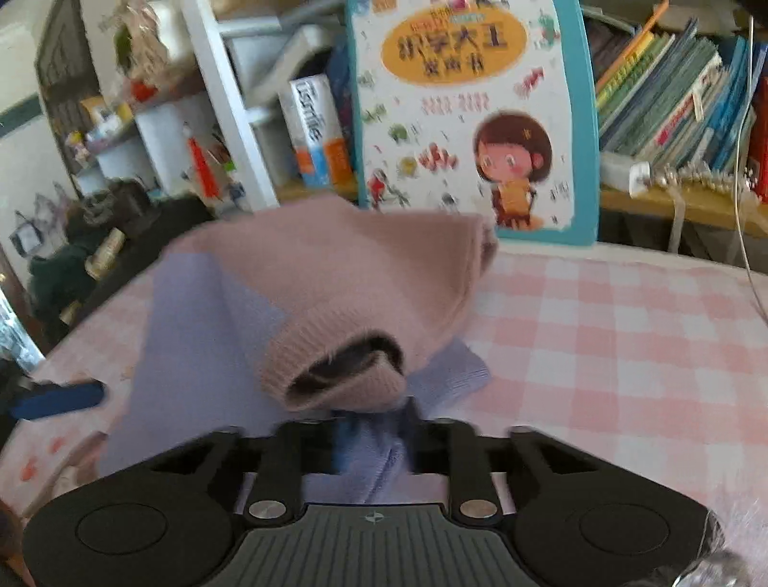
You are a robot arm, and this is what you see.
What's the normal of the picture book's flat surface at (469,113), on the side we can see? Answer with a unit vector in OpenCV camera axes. (-0.51, 0.29, -0.81)
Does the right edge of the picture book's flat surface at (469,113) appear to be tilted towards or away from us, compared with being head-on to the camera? towards us
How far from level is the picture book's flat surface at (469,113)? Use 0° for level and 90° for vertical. 72 degrees
